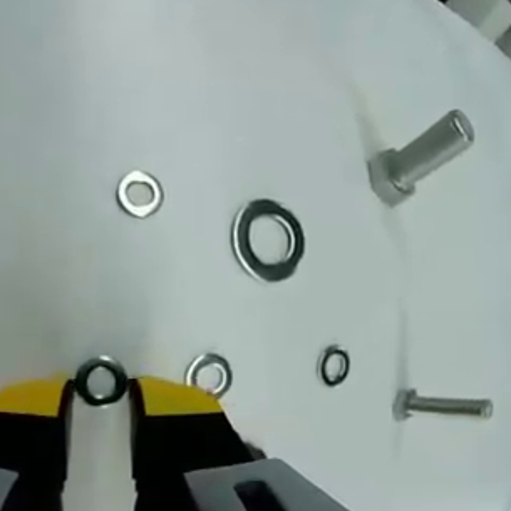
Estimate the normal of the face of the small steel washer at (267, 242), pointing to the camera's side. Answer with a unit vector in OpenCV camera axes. [0.44, -0.22, -0.87]
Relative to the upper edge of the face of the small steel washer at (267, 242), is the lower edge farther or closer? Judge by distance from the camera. closer
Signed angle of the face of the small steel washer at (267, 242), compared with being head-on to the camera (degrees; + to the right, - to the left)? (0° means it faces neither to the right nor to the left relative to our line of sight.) 28
